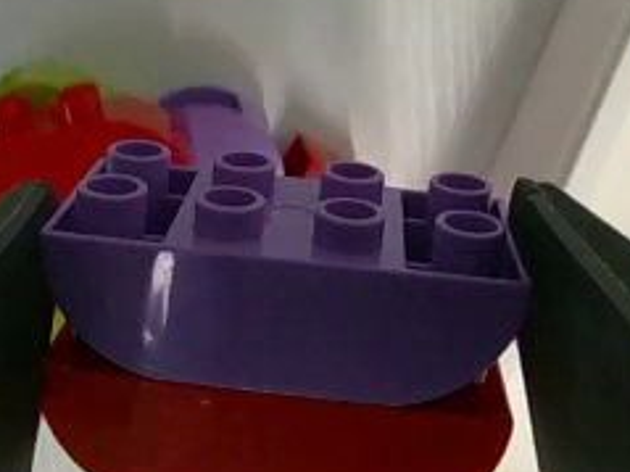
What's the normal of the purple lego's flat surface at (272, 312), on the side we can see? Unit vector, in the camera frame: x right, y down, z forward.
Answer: [-0.05, 0.39, -0.92]
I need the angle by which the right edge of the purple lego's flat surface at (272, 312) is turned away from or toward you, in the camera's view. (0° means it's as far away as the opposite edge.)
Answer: 6 degrees toward me.
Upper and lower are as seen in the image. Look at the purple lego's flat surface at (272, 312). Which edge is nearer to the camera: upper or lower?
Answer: The upper edge.
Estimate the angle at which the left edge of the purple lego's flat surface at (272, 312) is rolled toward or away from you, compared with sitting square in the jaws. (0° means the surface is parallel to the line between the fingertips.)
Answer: 4 degrees away from me.
